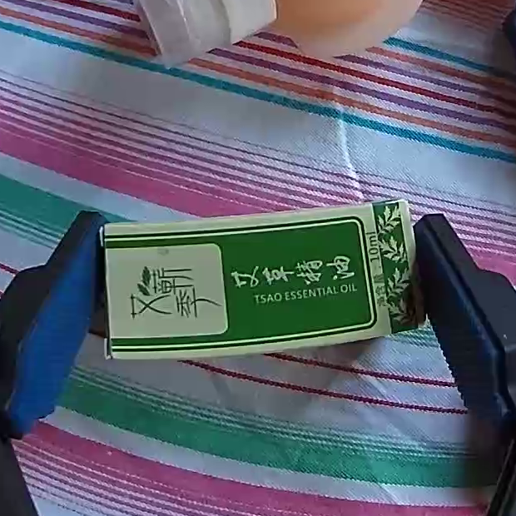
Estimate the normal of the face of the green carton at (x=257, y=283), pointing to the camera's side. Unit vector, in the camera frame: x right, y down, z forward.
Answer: [0.06, -0.08, -1.00]
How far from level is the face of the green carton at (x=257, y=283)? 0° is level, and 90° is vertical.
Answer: 1°
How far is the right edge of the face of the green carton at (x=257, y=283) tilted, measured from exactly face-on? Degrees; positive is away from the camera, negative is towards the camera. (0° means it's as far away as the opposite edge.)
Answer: 3
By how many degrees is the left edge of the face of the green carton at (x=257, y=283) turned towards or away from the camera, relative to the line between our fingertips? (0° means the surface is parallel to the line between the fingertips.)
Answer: Towards the camera by 3°
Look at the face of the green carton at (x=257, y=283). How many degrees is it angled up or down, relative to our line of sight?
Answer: Up by 2°
